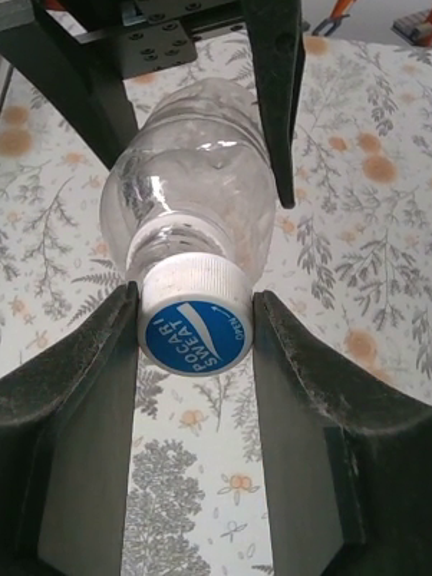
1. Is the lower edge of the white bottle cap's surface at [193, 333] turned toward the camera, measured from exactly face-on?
no
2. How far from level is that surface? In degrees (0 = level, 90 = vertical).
65°
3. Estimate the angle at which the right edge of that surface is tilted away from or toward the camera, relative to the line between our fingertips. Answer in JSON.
{"direction": "none", "degrees": 0}
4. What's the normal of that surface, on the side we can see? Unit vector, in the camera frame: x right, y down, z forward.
(0.02, 0.60, -0.80)
